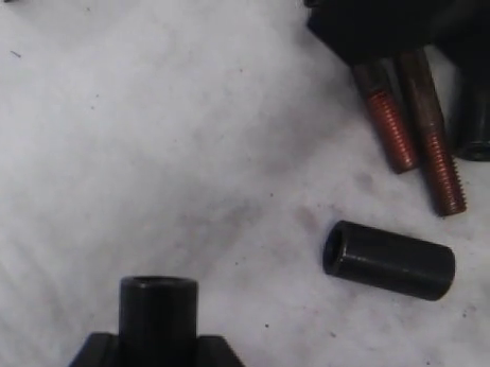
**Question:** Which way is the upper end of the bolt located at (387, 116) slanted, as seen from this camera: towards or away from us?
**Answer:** Away from us

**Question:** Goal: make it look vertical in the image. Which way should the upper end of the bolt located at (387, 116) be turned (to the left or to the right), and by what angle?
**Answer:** Turn it 22 degrees to the right

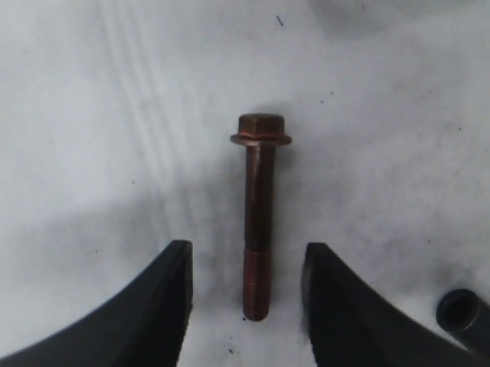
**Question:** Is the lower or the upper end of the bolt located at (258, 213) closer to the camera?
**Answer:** The upper end

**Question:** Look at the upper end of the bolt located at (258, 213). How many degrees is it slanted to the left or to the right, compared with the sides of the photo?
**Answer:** 2 degrees to the right

